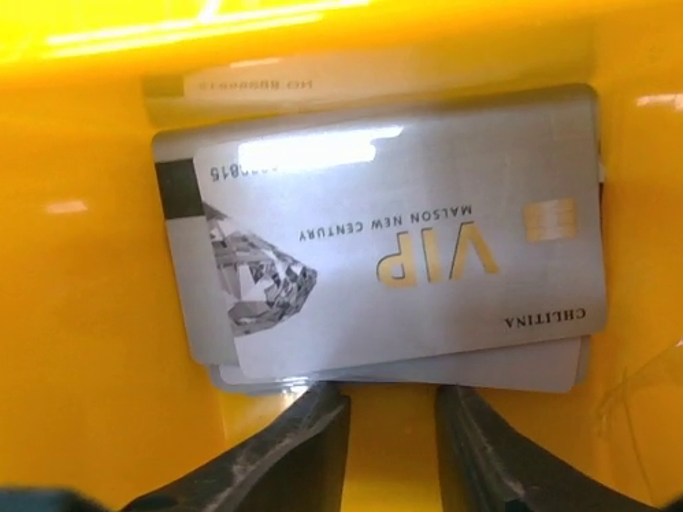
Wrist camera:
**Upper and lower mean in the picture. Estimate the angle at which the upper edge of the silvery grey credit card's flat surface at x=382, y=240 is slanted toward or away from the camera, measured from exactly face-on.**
6 deg toward the camera

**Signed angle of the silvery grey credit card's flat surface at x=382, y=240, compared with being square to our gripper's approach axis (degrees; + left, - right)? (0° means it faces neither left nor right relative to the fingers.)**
2

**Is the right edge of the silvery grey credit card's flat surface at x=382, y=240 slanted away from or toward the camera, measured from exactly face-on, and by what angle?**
4 deg toward the camera

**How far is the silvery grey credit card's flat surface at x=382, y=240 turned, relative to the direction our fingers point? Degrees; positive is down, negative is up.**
-36

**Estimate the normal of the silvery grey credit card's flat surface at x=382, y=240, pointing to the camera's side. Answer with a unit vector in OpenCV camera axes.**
(-0.13, 0.14, -0.98)

